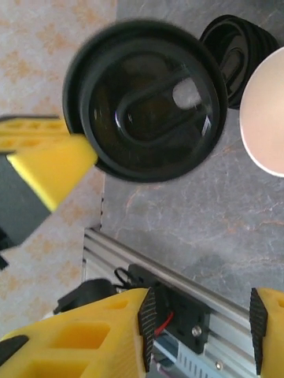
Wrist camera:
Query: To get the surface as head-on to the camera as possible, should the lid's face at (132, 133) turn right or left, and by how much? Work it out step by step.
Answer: Normal (right, down, forward): [-0.01, 0.38, -0.93]
Result: Turn it 2 deg right.
